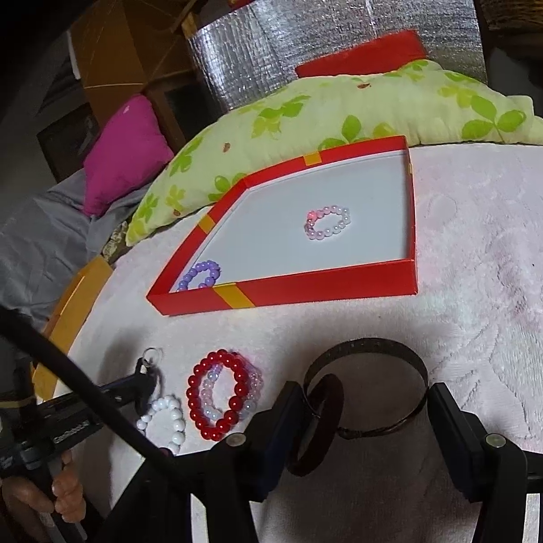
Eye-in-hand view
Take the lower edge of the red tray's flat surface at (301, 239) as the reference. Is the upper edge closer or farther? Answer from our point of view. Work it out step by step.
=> Normal (right, down, forward): (-0.45, -0.70, -0.56)
Result: Farther
